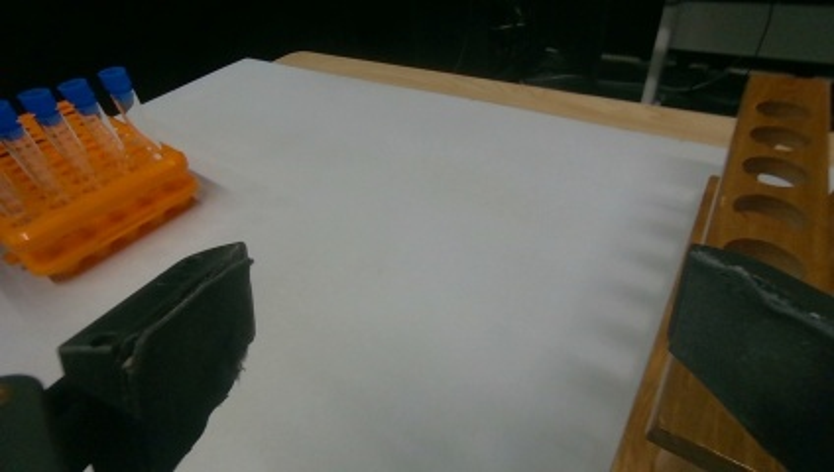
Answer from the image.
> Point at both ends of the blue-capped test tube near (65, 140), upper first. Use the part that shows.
(29, 89) and (96, 185)
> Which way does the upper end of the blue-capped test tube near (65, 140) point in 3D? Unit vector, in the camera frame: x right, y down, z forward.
[0.01, -0.69, -0.73]
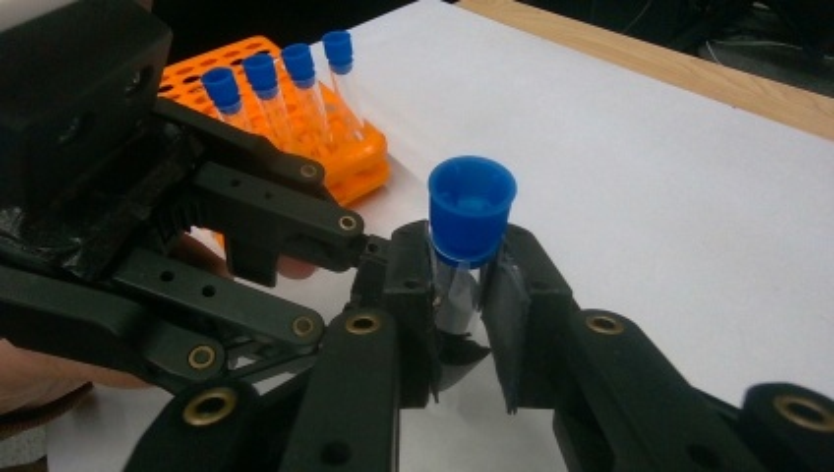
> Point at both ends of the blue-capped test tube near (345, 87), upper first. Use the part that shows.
(333, 32) and (356, 139)
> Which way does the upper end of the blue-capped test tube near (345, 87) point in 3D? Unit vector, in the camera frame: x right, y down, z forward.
[-0.03, -0.55, -0.83]
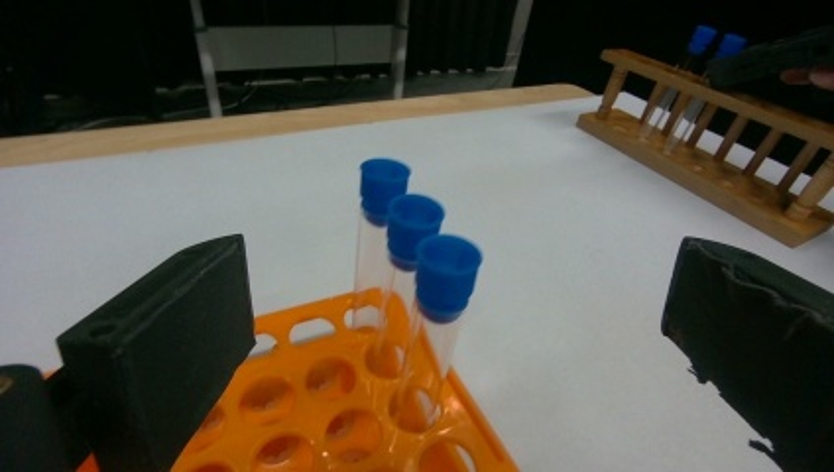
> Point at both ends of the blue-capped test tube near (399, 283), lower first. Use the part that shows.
(379, 375) and (418, 194)
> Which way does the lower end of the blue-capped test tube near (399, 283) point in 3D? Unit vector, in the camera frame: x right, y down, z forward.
[-0.17, 0.73, 0.67]
